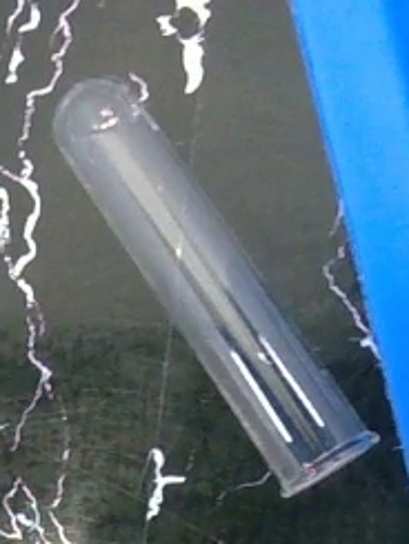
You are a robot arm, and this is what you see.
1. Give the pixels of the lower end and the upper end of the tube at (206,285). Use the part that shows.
(330,473) and (73,87)
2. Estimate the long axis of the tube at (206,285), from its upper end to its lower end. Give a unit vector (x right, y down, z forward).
[0.55, 0.79, -0.28]
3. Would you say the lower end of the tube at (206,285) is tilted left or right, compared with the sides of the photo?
right
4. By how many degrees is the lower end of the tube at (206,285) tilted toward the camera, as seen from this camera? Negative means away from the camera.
17
